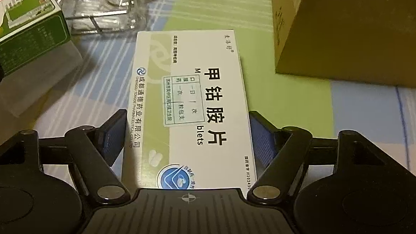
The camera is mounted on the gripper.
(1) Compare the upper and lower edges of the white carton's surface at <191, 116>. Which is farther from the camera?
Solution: upper
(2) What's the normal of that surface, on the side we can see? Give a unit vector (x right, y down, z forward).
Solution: x=0.04, y=-0.42, z=-0.91
